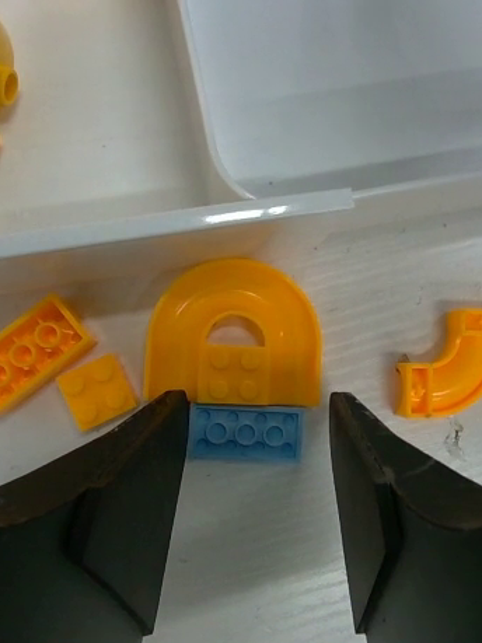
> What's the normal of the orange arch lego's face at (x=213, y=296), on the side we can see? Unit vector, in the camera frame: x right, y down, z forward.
(0.07, -0.05, -1.00)
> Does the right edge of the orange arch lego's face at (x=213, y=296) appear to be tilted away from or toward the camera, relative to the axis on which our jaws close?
Away.
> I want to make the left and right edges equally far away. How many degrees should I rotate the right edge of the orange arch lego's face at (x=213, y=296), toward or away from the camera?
Turn it 1° toward the camera.
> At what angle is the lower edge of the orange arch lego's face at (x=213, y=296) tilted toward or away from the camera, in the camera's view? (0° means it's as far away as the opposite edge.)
6° toward.
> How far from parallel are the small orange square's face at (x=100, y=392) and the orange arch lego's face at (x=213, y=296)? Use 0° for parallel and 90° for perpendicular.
1°.
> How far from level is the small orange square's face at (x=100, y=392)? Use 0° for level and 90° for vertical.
1°.
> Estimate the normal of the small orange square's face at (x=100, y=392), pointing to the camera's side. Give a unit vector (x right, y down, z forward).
(0.05, -0.05, -1.00)
